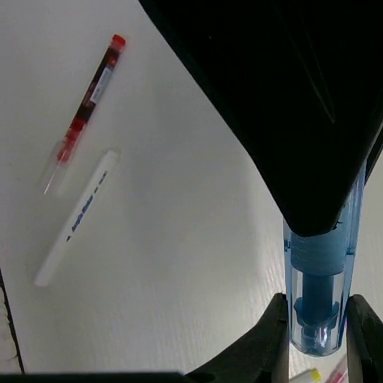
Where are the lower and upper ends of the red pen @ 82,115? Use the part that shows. 43,192 and 122,37
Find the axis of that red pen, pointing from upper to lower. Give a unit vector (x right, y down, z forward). x=-0.44, y=0.90, z=-0.01
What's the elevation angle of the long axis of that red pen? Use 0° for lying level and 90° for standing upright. 2°
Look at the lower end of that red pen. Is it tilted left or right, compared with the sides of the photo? left
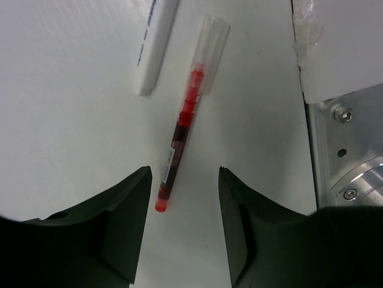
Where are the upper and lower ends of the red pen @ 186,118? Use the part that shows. 218,18 and 157,211
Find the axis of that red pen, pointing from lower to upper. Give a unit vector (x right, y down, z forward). x=0.30, y=-0.88, z=-0.36
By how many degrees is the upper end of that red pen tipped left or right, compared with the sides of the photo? right by 18°
